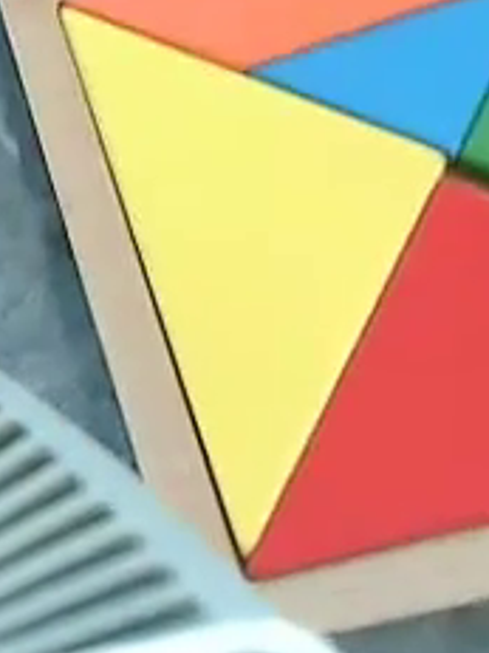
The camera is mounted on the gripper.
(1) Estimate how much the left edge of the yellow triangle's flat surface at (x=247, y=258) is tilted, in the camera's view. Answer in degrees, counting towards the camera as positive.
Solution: -5
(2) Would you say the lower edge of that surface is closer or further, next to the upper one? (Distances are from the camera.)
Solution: closer
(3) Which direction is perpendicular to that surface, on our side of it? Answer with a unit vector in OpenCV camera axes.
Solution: [-0.09, -0.19, -0.98]
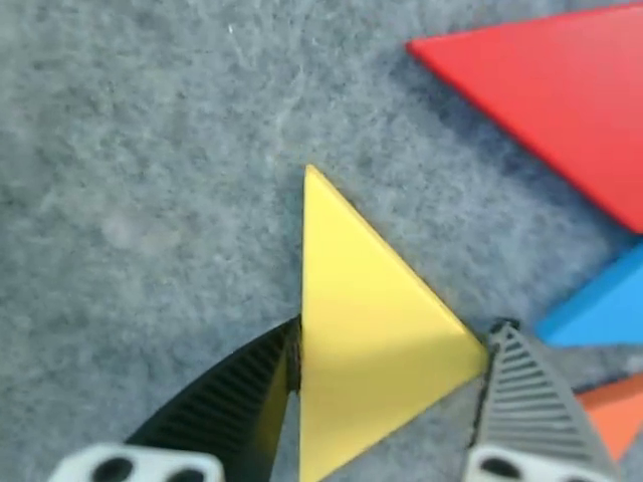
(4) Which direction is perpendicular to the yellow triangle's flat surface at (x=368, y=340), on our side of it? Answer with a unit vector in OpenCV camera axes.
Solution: [-0.13, 0.34, -0.93]
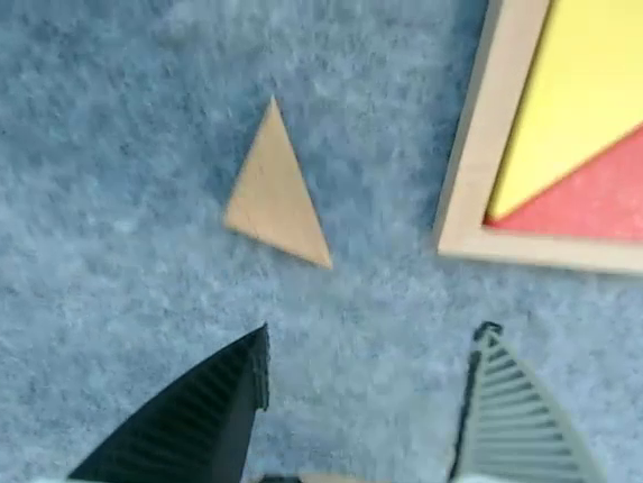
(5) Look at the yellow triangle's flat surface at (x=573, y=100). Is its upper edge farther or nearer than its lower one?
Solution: nearer
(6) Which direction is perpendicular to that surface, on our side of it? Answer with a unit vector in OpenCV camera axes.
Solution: [-0.01, 0.46, -0.89]
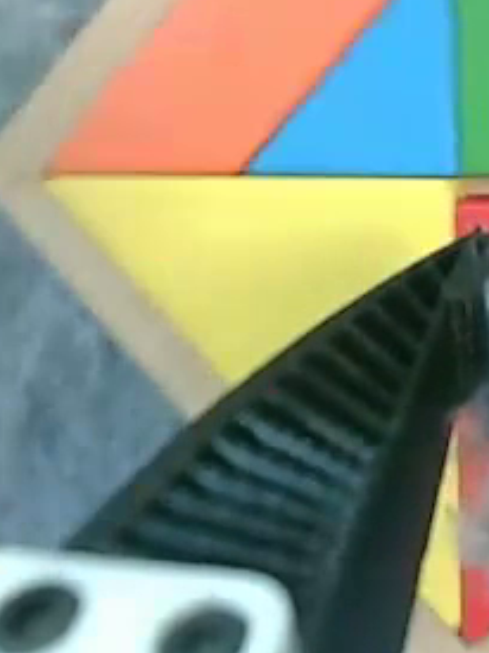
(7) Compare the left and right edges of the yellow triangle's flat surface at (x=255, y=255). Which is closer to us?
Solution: right
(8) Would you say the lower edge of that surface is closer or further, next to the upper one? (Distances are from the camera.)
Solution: further
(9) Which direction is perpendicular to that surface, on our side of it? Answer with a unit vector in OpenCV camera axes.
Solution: [-0.46, 0.31, -0.83]
